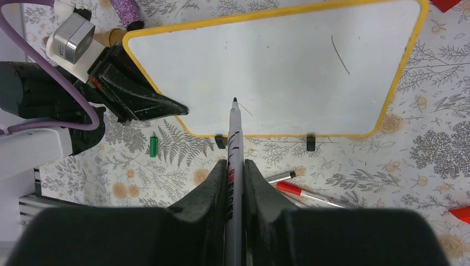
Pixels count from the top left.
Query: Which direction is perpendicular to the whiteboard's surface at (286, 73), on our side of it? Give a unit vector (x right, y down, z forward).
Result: (-0.12, 0.82, -0.57)
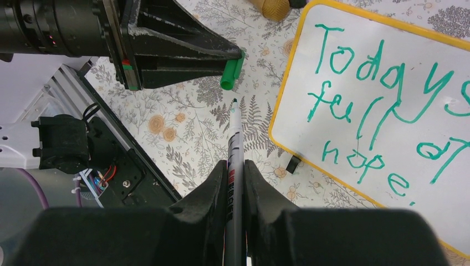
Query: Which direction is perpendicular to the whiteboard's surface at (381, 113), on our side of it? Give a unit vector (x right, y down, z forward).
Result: (-0.61, 0.50, -0.61)
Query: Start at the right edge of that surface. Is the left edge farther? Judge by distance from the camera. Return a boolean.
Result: true
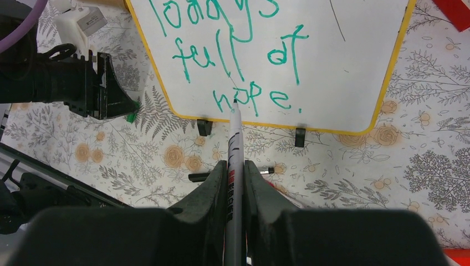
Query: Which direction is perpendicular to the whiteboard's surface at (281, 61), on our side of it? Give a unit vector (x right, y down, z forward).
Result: (-0.31, 0.68, -0.67)
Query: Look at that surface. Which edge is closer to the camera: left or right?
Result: the right edge
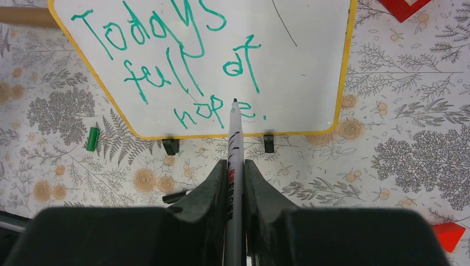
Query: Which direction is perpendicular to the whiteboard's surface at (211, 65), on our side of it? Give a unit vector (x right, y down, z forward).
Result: (-0.13, 0.72, -0.69)
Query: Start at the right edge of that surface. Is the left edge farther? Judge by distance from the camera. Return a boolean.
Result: true
